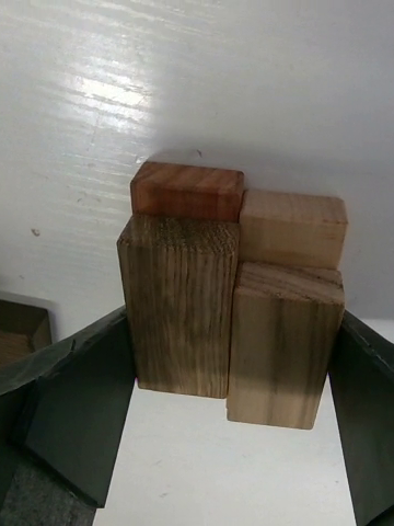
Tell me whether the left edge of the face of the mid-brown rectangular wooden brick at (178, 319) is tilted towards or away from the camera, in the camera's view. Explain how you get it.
Normal (right, down, forward): [-0.18, 0.54, -0.82]
Result: Away from the camera
